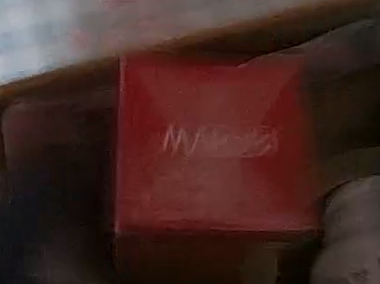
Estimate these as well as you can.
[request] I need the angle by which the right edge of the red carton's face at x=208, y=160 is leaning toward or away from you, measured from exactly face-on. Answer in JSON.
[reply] {"direction": "away", "degrees": 6}
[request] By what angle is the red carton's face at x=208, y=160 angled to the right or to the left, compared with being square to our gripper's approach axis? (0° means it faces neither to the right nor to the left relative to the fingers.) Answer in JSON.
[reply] {"direction": "right", "degrees": 9}
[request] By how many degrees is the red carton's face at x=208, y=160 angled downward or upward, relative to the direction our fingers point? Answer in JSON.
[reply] {"direction": "up", "degrees": 37}
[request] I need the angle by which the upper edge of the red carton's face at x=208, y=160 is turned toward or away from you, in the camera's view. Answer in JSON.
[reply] {"direction": "away", "degrees": 7}
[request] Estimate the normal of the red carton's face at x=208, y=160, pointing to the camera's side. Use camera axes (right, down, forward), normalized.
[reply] x=0.08, y=-0.16, z=-0.98
